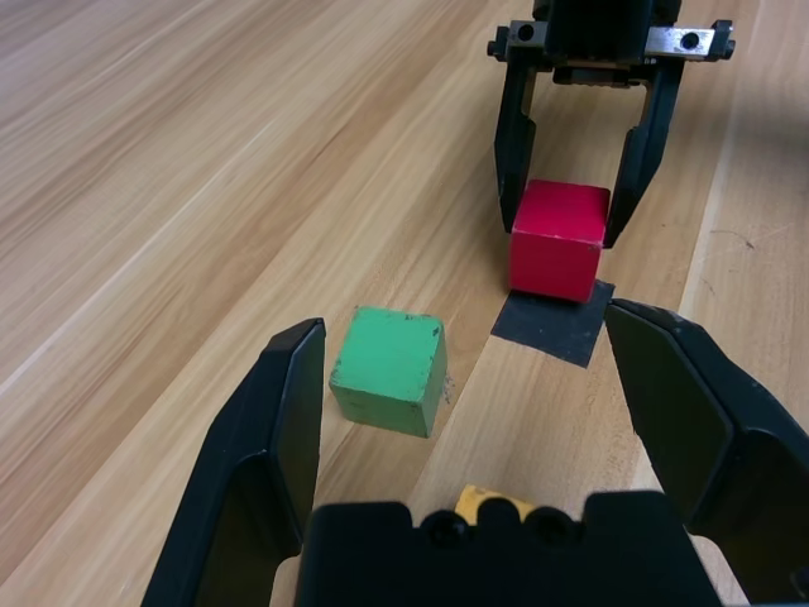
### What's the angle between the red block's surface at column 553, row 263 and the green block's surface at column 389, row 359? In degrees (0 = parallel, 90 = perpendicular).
83°

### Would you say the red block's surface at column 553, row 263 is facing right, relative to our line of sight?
no

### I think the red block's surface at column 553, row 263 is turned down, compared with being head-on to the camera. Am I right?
yes

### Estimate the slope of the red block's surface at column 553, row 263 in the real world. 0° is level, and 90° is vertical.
85°

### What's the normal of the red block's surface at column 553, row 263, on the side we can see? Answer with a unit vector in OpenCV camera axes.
x=-0.35, y=0.74, z=-0.58

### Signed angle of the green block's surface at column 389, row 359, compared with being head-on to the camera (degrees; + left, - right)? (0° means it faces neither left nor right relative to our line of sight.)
9

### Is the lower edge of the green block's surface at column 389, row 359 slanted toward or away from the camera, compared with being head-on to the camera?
toward

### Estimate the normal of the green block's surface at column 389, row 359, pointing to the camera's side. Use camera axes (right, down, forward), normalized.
x=-0.12, y=-0.53, z=-0.84

